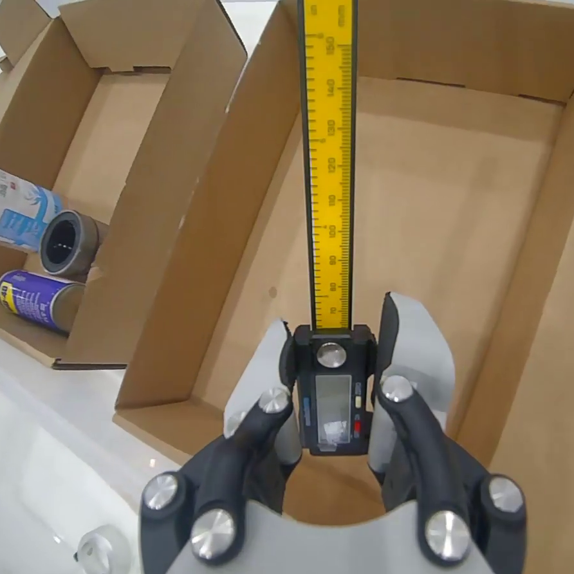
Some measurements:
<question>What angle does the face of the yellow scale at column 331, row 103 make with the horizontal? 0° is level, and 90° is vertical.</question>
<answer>39°</answer>
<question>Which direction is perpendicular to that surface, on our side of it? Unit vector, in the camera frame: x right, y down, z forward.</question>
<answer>[-0.10, 0.36, -0.93]</answer>
